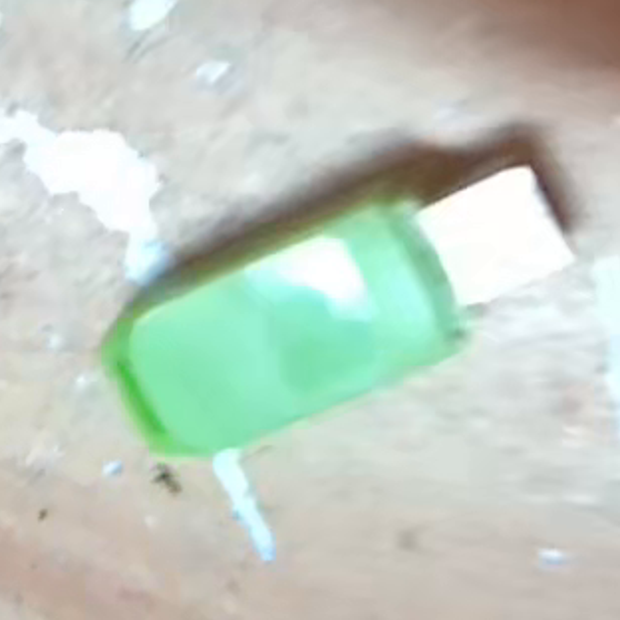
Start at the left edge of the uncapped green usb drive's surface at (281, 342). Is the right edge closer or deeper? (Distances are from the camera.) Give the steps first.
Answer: Normal (right, down, forward): x=-0.24, y=0.45, z=-0.86
Result: closer
